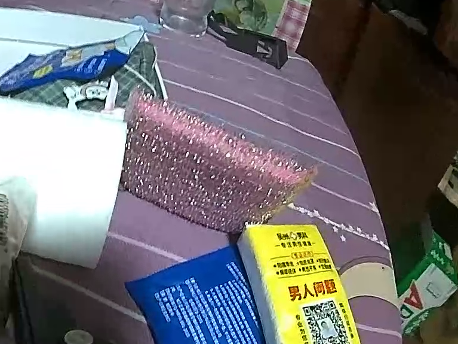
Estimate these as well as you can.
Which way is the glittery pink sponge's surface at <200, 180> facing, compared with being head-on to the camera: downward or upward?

downward

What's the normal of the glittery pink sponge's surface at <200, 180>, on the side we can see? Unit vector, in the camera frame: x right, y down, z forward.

(-0.22, 0.77, -0.60)

